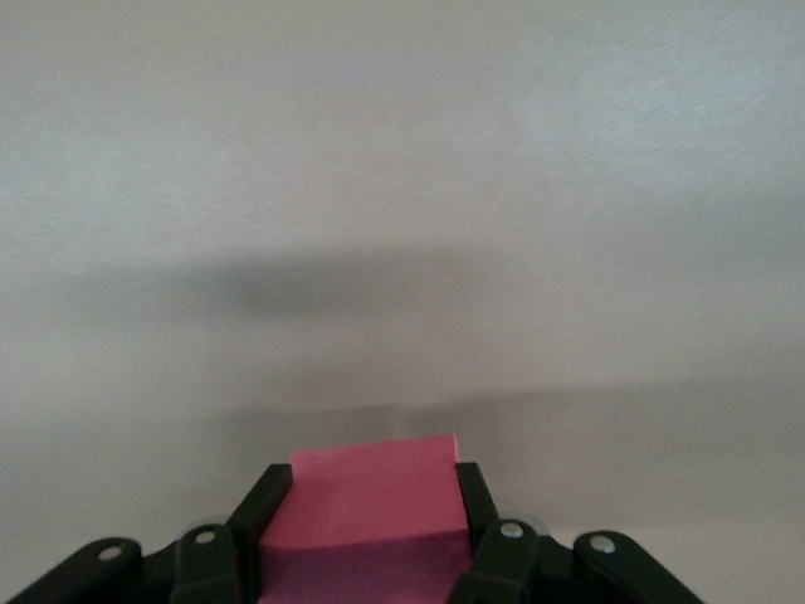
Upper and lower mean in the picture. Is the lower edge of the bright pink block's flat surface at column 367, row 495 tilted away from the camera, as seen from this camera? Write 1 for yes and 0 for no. 0
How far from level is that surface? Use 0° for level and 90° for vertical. 89°.
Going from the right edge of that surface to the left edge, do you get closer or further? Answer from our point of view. Further.
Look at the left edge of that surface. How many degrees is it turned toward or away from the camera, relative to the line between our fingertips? Away from the camera by 5°.
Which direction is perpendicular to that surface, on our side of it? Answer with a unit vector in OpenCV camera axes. (-0.11, -0.97, -0.19)
